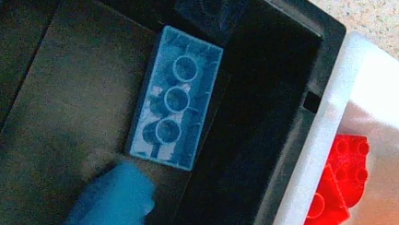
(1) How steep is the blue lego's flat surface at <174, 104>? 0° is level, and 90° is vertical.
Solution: 3°
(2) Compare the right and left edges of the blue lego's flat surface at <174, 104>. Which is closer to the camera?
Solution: left
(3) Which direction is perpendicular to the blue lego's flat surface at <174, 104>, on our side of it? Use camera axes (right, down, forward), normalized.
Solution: x=0.35, y=-0.04, z=-0.94
